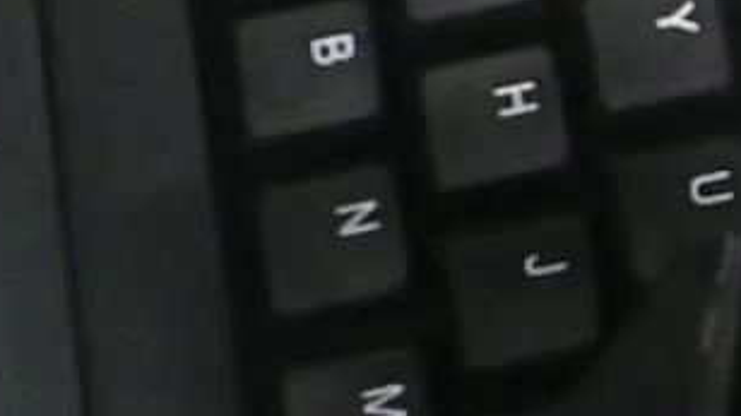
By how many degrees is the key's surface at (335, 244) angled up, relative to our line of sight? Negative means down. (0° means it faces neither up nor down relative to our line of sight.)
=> 0
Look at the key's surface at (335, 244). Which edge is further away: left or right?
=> Left.
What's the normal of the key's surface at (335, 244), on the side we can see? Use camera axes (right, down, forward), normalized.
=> (-0.28, -0.03, -0.96)
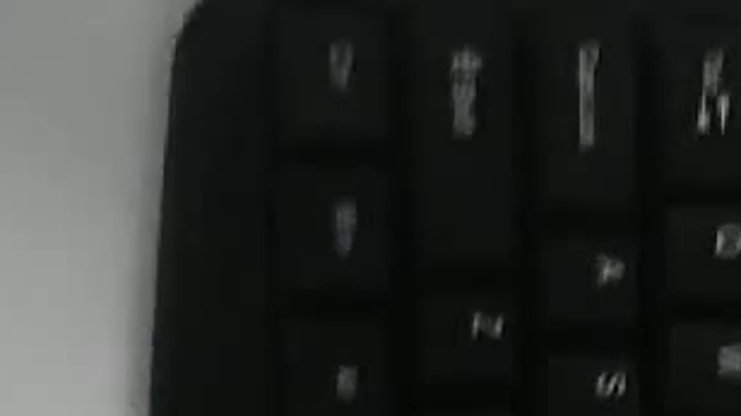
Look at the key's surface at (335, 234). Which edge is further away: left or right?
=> Left.
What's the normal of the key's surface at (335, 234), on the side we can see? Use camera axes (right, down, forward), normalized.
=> (-0.18, -0.27, -0.95)
